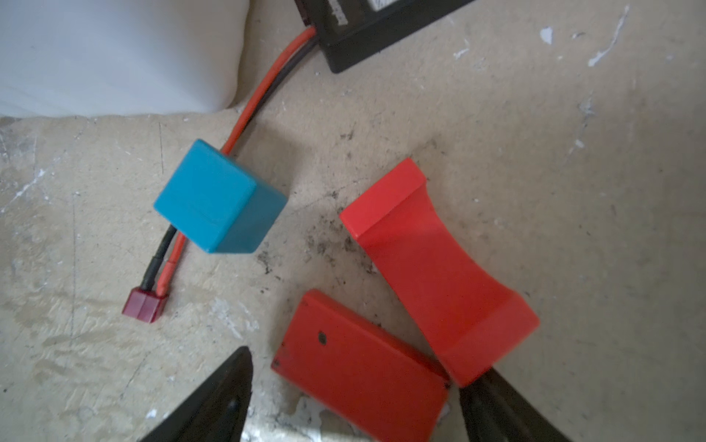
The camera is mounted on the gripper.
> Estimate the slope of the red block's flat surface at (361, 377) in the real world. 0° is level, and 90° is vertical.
0 degrees.
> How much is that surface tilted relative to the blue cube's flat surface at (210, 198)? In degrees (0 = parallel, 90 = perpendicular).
4 degrees.
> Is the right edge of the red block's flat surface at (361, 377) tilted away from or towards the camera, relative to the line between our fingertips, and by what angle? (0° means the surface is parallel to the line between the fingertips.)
Towards the camera by 7 degrees.
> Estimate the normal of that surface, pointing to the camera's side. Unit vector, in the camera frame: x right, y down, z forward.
[-0.11, -0.12, -0.99]
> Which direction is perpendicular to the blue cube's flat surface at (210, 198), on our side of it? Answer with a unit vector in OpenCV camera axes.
[-0.08, -0.06, -0.99]
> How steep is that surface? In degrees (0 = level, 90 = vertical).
4 degrees.
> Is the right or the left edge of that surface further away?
The left edge.
